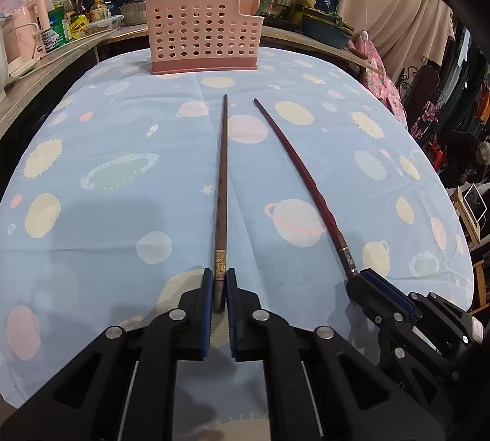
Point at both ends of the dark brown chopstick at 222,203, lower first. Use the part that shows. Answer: 218,312 and 225,94
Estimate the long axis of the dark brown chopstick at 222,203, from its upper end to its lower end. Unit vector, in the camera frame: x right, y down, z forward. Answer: x=0.03, y=0.87, z=-0.48
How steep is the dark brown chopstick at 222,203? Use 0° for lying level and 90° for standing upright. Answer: 1 degree
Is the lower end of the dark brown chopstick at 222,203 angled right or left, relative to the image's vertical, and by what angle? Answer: 2 degrees left
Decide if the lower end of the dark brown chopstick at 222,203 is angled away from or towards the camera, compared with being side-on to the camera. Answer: Towards
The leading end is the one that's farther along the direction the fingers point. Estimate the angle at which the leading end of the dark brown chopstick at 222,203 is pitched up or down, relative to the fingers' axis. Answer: 46 degrees up
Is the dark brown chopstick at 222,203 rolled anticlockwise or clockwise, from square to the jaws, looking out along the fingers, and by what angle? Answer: 3 degrees clockwise
